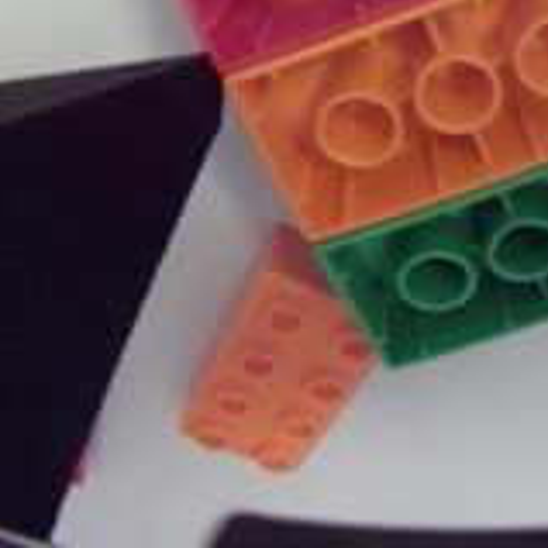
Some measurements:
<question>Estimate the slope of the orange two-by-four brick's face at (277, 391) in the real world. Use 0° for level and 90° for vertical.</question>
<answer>2 degrees</answer>
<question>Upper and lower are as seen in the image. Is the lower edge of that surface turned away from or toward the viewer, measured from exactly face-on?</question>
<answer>away from the viewer</answer>
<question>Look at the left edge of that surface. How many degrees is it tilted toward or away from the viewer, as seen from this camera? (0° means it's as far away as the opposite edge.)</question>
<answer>8 degrees away from the viewer</answer>
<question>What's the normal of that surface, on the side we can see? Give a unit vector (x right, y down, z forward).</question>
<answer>[-0.11, 0.61, -0.79]</answer>
